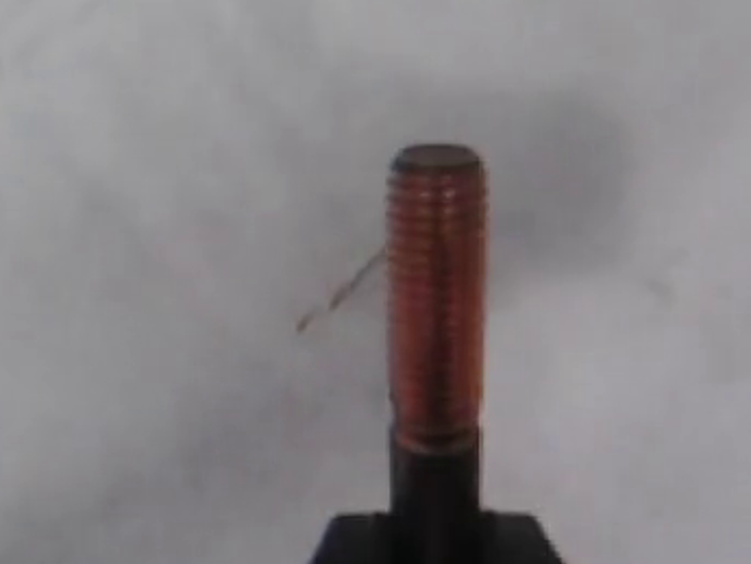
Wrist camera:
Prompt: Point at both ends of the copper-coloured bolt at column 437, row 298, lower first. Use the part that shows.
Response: column 436, row 452 and column 437, row 144

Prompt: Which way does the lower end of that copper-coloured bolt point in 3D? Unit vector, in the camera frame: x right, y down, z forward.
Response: x=0.01, y=0.97, z=0.26

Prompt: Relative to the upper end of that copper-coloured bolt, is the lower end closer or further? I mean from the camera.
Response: further

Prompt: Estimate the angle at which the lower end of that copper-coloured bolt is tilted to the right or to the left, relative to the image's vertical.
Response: 0 degrees

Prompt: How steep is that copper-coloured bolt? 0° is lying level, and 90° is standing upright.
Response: 8 degrees

